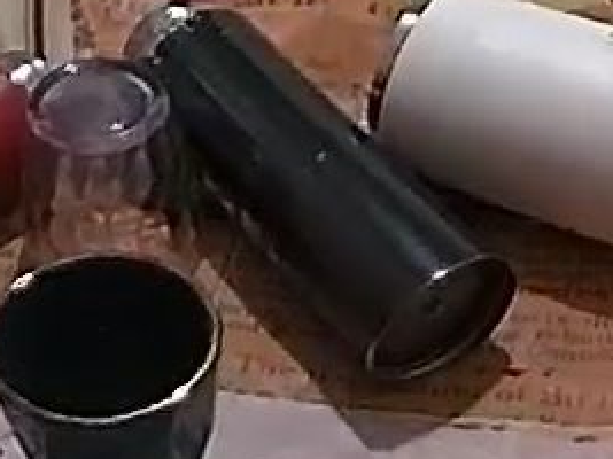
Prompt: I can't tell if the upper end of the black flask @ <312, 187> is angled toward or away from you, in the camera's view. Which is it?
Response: away from me

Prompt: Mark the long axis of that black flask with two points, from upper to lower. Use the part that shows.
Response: <163, 9> and <465, 360>

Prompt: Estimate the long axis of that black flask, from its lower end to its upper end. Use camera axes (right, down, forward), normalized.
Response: [-0.50, -0.64, 0.58]

